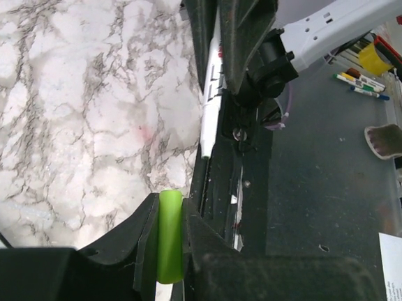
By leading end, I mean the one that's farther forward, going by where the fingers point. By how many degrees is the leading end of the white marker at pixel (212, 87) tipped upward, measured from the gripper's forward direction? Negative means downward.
26
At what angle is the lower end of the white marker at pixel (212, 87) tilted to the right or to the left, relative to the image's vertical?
4 degrees left
